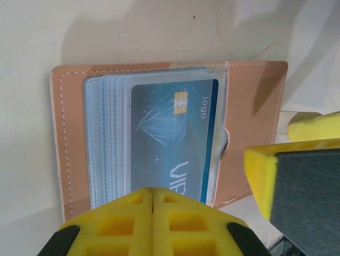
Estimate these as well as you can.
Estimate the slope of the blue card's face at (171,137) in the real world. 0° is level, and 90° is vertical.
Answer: 1°.
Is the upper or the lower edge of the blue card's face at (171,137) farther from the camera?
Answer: Lower.
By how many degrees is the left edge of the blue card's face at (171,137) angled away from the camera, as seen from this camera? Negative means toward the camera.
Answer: -44
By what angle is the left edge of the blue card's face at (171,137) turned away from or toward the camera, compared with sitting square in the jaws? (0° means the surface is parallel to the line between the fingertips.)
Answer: Toward by 37°.
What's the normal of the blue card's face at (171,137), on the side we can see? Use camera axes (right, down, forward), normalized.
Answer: x=0.65, y=0.29, z=-0.70
